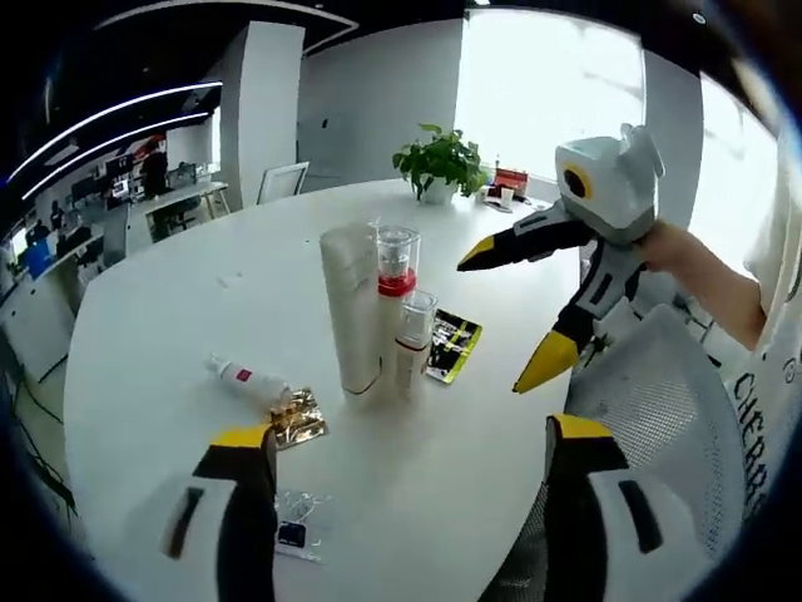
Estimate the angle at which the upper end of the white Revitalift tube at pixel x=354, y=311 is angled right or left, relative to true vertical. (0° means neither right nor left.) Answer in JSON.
{"direction": "left", "degrees": 3}
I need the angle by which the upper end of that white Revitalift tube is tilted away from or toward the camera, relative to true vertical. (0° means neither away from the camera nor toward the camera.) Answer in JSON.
{"direction": "away", "degrees": 1}
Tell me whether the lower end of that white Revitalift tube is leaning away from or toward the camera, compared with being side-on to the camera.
Away
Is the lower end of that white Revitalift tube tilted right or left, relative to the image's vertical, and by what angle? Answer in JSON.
{"direction": "right", "degrees": 6}
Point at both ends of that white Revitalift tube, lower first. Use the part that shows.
x=366, y=397 and x=346, y=224
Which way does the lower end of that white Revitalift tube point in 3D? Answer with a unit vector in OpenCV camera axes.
x=-0.01, y=0.83, z=0.55
